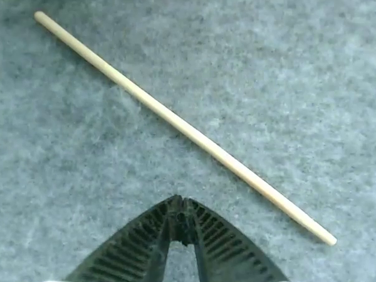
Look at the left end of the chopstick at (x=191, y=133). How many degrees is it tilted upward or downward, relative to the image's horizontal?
37 degrees up.

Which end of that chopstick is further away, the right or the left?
Left.

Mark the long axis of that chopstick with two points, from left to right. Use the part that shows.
(x=34, y=13) and (x=335, y=243)

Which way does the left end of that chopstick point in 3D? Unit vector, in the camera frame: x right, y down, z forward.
[-0.78, -0.60, 0.18]

